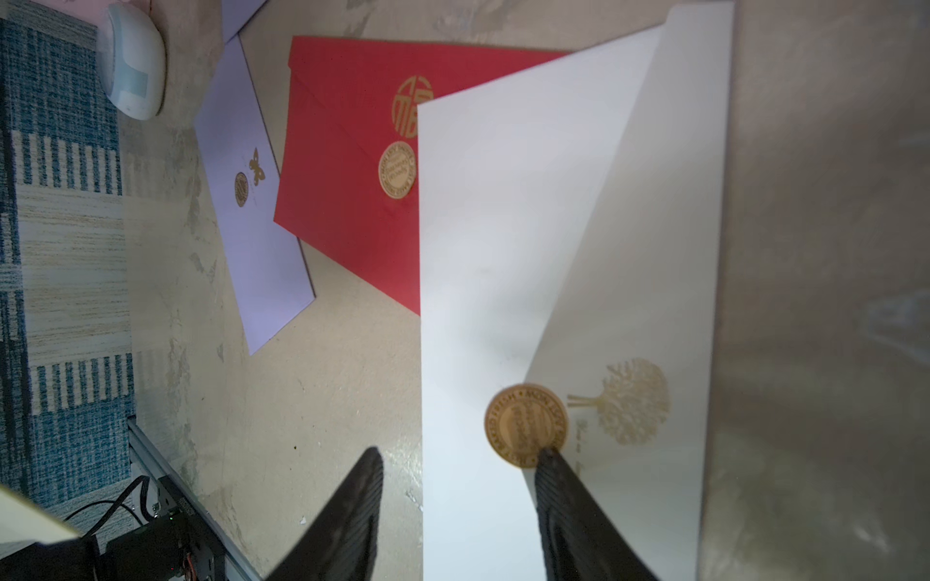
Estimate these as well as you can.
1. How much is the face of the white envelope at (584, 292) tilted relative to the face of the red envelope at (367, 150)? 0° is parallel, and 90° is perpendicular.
0 deg
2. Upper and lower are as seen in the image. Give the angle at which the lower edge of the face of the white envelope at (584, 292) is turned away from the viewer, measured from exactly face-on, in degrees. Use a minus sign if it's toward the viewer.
4
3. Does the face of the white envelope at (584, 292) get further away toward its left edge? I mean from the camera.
yes
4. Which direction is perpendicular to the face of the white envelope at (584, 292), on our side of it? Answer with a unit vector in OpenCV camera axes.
x=-0.56, y=0.06, z=-0.83
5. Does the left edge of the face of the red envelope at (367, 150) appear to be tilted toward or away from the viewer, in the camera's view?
away from the viewer
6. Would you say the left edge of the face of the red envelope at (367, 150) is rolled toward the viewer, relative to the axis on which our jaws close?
no
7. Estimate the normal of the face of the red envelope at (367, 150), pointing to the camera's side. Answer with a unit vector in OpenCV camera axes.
x=-0.56, y=0.06, z=-0.83
